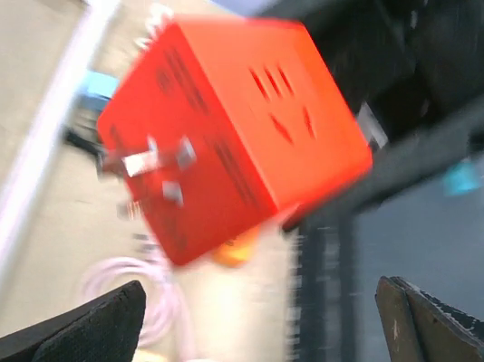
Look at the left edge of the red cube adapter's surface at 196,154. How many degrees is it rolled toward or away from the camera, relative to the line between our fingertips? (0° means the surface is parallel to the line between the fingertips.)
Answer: Away by 32 degrees.
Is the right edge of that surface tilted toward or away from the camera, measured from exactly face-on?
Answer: Toward.
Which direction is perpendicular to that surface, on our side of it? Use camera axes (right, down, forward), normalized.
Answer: (-0.61, 0.20, -0.77)
